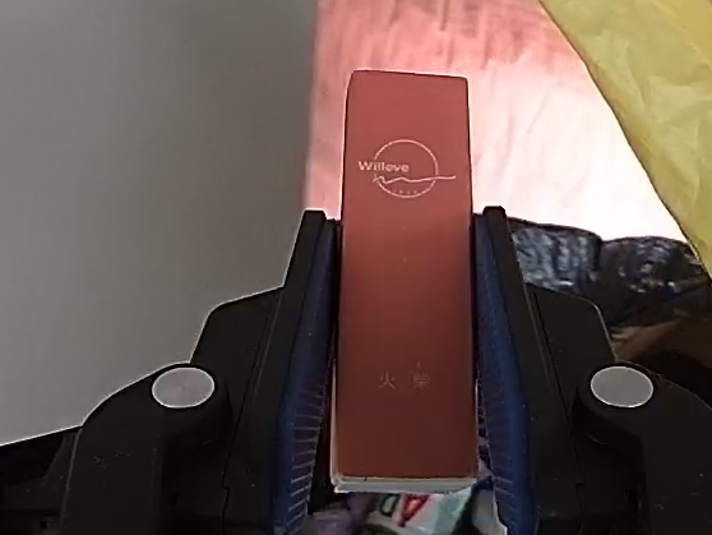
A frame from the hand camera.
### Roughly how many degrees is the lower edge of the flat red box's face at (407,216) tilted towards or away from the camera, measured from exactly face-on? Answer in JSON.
{"direction": "towards", "degrees": 18}

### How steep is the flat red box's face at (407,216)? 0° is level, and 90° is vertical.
25 degrees

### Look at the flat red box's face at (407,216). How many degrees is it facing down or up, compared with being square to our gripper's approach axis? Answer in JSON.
{"direction": "up", "degrees": 45}

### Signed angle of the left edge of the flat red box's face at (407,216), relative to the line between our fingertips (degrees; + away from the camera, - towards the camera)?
-2

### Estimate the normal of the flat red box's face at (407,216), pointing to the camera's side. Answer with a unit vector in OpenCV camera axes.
(-0.02, -0.25, -0.97)

